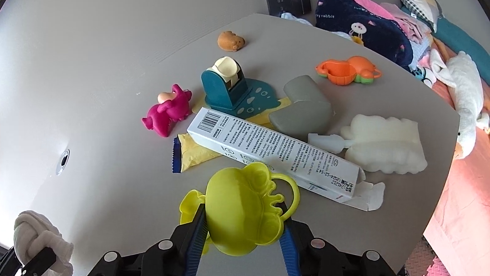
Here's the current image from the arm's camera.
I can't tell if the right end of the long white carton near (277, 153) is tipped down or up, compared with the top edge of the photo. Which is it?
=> down
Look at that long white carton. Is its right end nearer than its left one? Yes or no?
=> yes
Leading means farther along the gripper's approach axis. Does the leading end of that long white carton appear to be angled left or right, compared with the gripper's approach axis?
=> left
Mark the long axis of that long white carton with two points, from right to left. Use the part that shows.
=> (361, 190) and (190, 119)
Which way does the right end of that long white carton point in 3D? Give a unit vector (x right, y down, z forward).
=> [0.88, 0.35, -0.32]
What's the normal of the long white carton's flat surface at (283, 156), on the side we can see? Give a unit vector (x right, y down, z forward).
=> [-0.11, -0.50, -0.86]
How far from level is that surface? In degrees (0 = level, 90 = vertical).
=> 8°
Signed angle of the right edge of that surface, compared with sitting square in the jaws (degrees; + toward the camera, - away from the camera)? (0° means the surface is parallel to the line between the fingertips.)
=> 7
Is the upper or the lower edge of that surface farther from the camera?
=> upper
